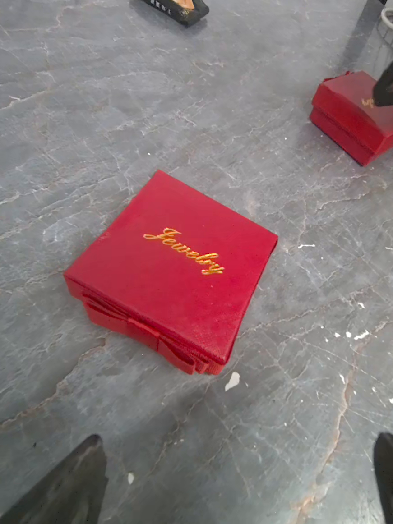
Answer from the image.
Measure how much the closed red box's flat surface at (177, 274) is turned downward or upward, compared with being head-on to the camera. 30° up.
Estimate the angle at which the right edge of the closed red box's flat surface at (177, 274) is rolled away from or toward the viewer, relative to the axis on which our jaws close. 15° away.
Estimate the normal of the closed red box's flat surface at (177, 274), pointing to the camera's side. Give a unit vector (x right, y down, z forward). (0.14, -0.54, -0.83)
